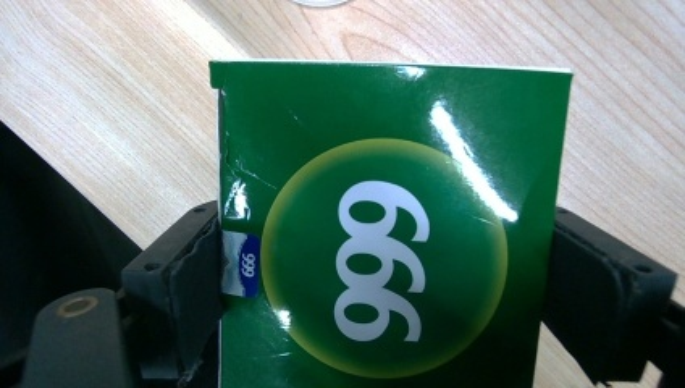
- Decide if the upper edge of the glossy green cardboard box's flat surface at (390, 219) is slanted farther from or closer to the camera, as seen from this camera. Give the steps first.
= Normal (right, down, forward): [-0.07, 0.14, -0.99]
Result: closer to the camera
